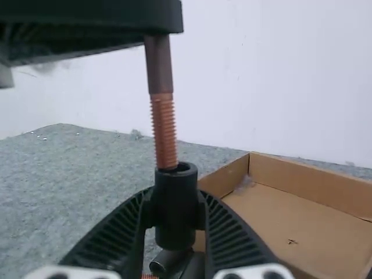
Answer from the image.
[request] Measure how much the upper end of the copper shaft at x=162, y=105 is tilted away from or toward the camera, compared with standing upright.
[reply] Away by 5 degrees.
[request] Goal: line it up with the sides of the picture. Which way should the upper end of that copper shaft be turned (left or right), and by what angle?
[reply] Turn it right by 5 degrees.
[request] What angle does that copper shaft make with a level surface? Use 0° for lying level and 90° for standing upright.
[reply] 84 degrees.
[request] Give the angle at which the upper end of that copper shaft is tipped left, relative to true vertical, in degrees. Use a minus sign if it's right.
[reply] 2
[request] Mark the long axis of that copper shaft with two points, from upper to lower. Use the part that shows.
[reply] x=155, y=35 and x=168, y=169
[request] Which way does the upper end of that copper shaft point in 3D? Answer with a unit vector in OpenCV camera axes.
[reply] x=-0.07, y=-0.97, z=-0.22
